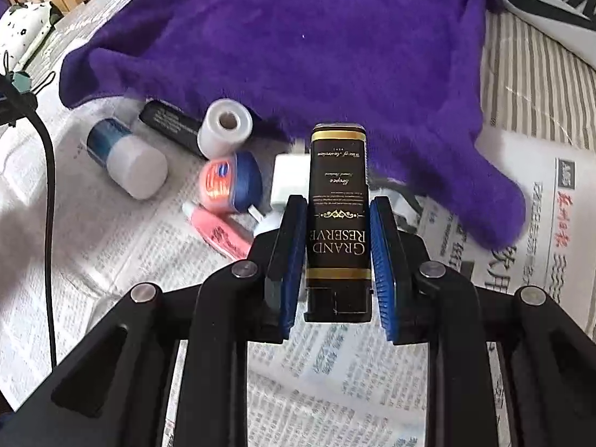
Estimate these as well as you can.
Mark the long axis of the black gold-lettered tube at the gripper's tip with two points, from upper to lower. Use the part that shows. (336,124) and (337,322)
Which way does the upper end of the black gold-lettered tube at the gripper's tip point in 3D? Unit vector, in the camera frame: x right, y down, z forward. (0.05, -0.96, 0.27)
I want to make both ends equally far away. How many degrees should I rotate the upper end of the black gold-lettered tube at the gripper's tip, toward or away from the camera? Turn it toward the camera by 17 deg
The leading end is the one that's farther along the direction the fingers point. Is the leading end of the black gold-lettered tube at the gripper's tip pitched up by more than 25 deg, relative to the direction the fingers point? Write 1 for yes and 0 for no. 1
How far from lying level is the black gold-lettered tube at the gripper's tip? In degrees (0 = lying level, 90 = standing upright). 2 deg
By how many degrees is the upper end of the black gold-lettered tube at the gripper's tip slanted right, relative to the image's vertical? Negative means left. 0
